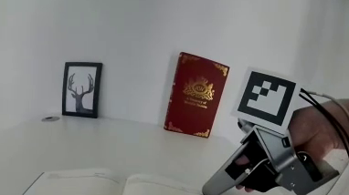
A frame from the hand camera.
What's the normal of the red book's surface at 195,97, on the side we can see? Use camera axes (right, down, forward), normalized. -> x=0.01, y=0.04, z=-1.00
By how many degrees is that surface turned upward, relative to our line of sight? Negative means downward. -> -2
